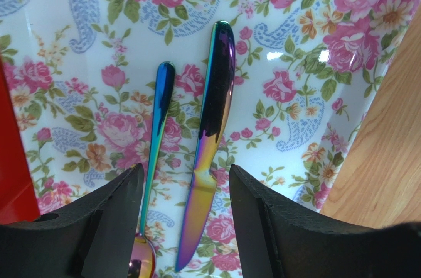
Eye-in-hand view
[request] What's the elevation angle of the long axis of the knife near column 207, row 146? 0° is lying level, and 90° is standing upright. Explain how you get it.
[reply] Ends: upper column 229, row 21; lower column 185, row 273
Axis, lower to upper (right, down, forward): x=0.15, y=-0.86, z=-0.48
Up: x=-0.05, y=0.47, z=-0.88
Result: 1 degree
